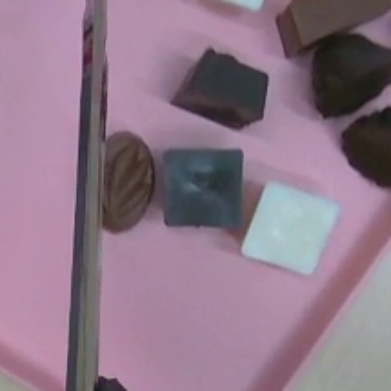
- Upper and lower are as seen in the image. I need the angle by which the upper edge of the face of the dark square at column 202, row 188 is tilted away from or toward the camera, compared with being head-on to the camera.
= 1° toward
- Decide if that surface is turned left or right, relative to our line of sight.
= right
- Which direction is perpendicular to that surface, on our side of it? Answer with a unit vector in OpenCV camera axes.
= [0.21, 0.02, -0.98]
